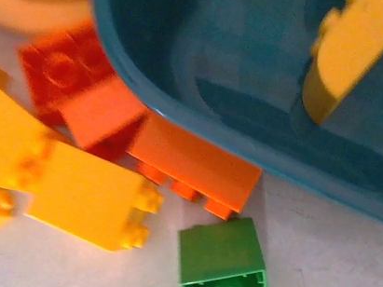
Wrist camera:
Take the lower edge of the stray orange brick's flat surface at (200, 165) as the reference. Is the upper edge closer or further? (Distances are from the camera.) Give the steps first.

Normal (right, down, forward): (-0.11, -0.23, -0.97)
Result: Further.

